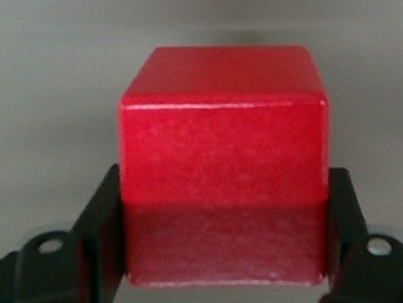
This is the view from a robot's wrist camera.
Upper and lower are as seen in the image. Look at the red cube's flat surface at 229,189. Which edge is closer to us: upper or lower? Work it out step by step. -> Normal (right, down, forward): (-0.10, 0.35, -0.93)
Result: upper
